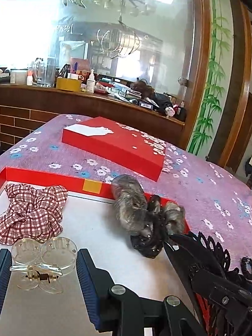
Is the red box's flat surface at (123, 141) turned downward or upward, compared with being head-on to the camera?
Upward.

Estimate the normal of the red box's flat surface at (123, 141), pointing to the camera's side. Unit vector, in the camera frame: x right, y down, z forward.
(0.32, -0.85, -0.42)

